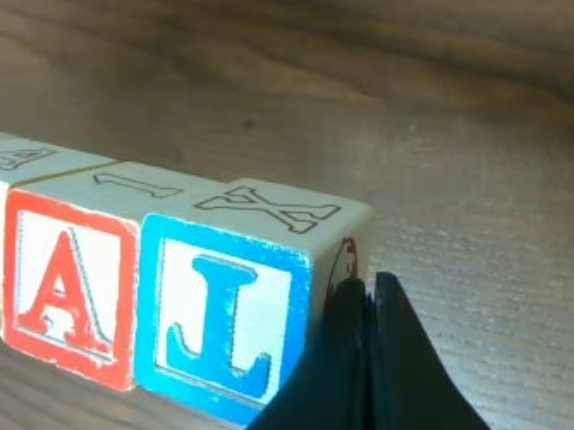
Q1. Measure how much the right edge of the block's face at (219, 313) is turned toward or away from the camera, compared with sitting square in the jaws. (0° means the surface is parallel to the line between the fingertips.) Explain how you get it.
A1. Normal (right, down, forward): x=-0.41, y=0.20, z=-0.89
Line between the fingertips: x=0.99, y=0.02, z=-0.12
Result: 17° toward

